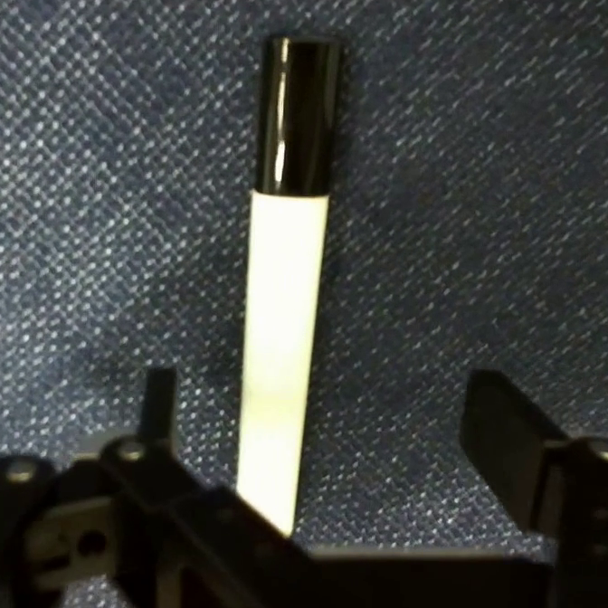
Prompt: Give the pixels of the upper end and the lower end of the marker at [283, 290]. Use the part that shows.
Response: [303, 36] and [263, 532]

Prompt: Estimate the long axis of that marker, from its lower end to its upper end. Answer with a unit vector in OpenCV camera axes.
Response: (0.08, -0.93, -0.35)

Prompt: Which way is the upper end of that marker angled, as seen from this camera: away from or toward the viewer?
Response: Toward

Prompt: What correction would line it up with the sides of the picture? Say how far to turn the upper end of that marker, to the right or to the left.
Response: Turn it left by 5 degrees

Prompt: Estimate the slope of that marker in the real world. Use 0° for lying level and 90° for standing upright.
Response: 0 degrees

